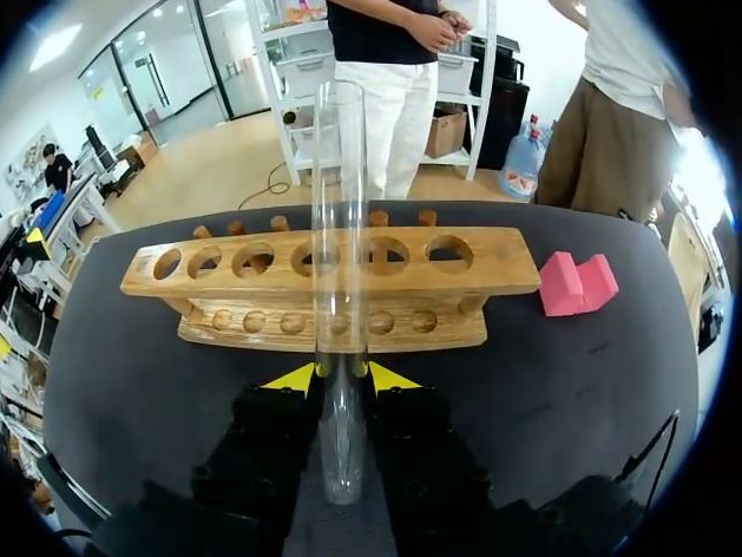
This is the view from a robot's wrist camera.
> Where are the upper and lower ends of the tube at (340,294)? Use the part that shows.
(340,81) and (344,504)
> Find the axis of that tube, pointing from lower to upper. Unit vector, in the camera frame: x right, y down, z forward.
[-0.02, -1.00, 0.05]
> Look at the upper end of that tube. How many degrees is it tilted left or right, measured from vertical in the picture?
left by 1°
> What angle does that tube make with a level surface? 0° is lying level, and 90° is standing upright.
29°
